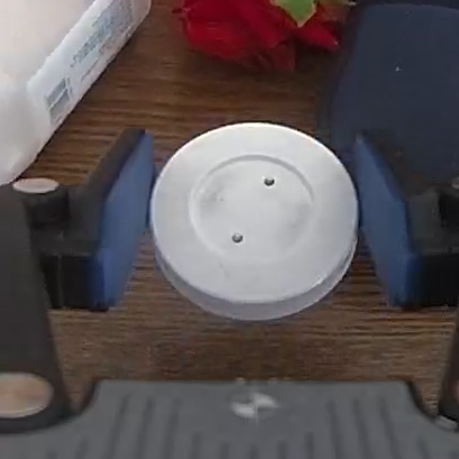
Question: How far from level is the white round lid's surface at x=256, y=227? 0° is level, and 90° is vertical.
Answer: 23°.

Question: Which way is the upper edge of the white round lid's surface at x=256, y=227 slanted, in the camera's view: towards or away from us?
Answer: Away from us.

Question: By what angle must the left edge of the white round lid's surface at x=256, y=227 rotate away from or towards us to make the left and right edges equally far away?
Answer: Turn it towards us by 2°.

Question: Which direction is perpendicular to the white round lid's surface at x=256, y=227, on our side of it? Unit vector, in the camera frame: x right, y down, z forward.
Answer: (-0.06, -0.18, -0.98)

